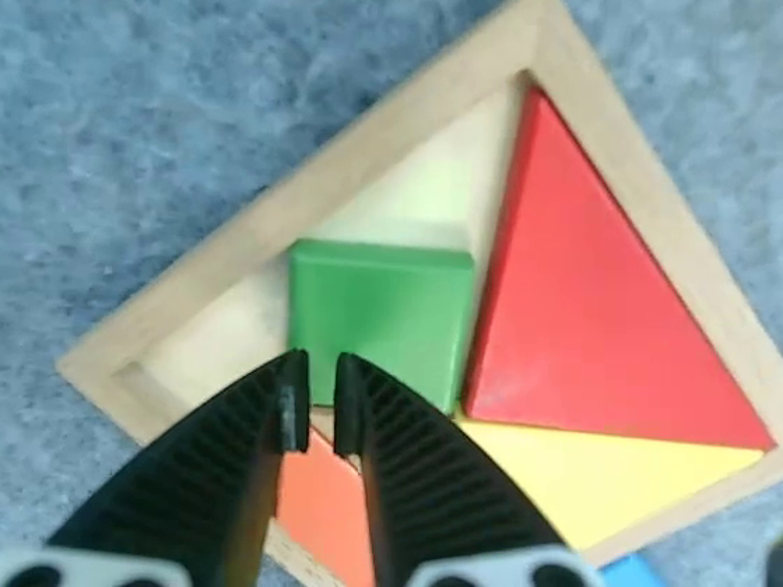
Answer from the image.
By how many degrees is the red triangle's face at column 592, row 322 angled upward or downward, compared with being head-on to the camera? Downward by 30 degrees.
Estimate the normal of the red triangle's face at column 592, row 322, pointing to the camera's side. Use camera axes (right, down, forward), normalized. [0.05, 0.45, -0.89]
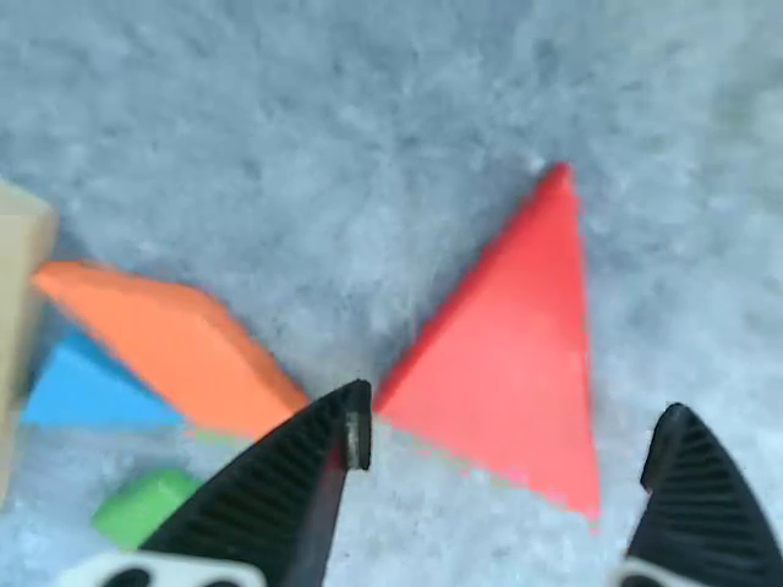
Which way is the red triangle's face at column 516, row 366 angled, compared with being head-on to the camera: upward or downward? Downward.
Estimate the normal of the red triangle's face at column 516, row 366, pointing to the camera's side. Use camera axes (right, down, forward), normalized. [-0.07, 0.54, -0.84]
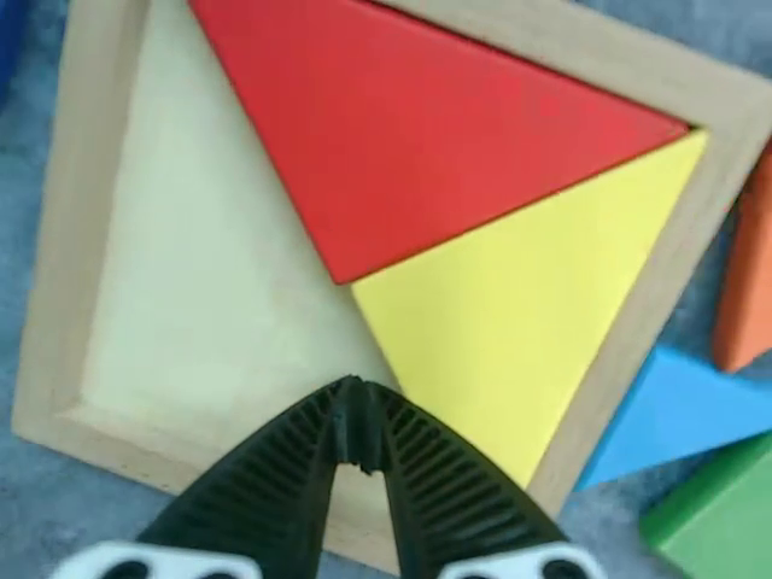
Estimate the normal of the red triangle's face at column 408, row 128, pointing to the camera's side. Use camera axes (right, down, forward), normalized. [-0.11, 0.27, -0.96]
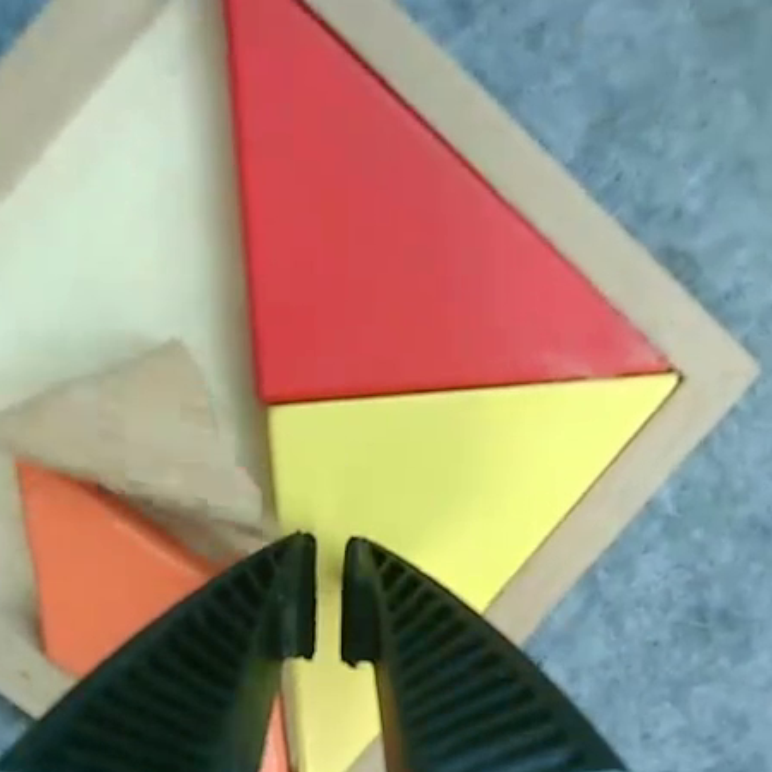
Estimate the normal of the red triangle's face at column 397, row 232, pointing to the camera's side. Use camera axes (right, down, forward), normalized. [0.16, 0.05, -0.99]
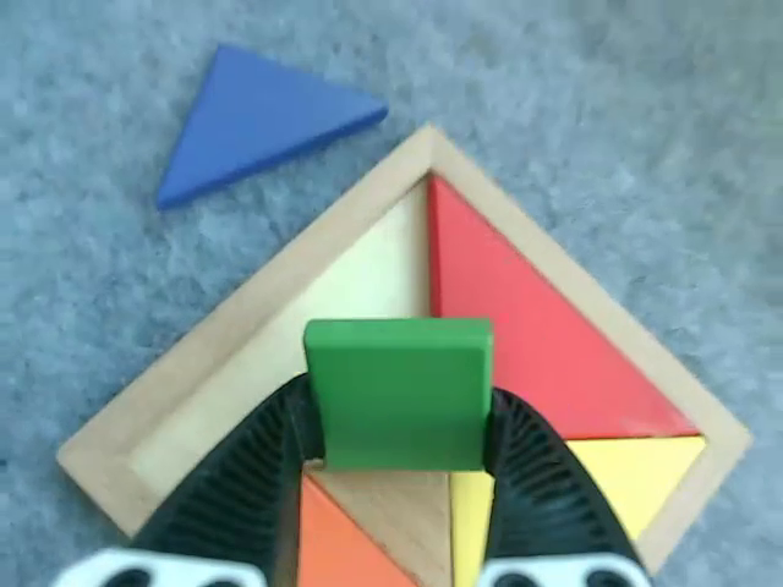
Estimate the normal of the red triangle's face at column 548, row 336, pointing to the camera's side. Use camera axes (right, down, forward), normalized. [0.15, -0.21, -0.97]
